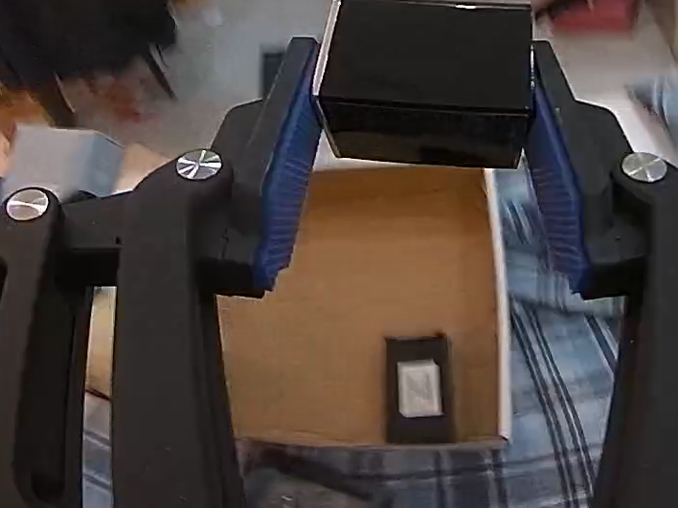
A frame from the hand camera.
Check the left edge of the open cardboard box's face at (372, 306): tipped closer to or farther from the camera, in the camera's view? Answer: farther
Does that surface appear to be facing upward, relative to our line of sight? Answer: yes
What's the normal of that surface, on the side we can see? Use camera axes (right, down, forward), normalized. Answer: x=-0.28, y=-0.47, z=-0.84
